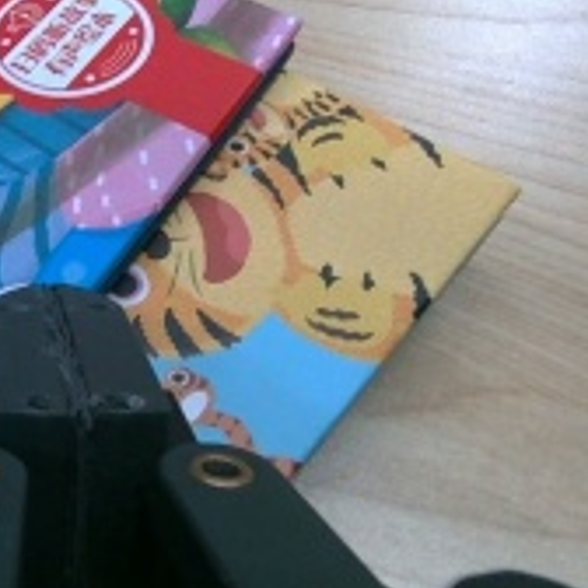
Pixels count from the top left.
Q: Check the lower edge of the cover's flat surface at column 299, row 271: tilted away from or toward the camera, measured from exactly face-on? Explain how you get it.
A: Normal (right, down, forward): [0.21, -0.50, -0.84]
Result: Toward
